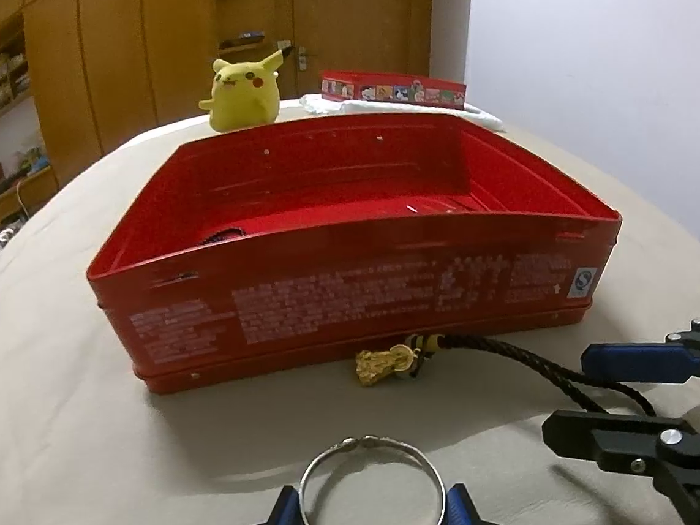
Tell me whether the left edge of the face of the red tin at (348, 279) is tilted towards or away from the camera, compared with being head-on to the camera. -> Towards
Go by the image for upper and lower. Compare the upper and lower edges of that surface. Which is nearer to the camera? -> Upper
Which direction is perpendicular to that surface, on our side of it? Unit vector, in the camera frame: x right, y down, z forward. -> x=0.19, y=0.49, z=-0.85
